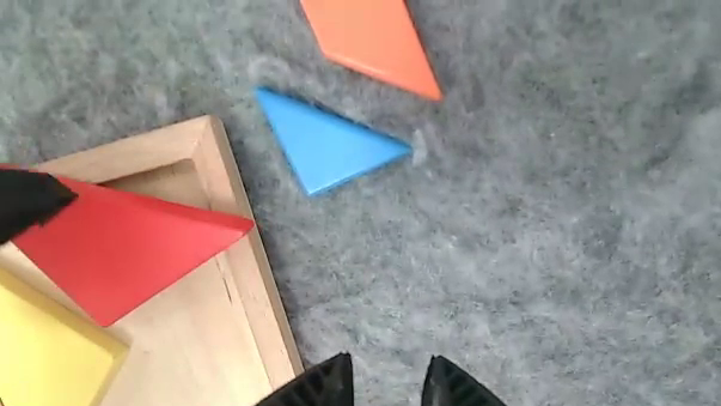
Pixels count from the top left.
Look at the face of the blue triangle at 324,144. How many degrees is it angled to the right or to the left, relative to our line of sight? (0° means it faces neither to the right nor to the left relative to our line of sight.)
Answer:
13° left
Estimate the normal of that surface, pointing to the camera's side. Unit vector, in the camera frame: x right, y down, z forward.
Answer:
x=-0.15, y=0.15, z=-0.98
